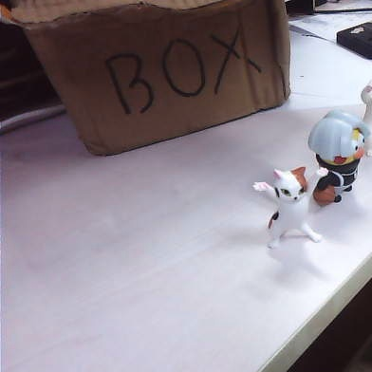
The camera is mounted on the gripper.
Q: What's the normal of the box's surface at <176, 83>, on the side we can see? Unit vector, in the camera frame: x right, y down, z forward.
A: x=0.30, y=0.50, z=-0.81
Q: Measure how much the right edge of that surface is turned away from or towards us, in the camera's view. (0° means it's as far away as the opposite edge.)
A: away from us by 17 deg
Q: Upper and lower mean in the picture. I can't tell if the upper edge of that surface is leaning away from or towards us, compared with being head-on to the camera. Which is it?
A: towards us
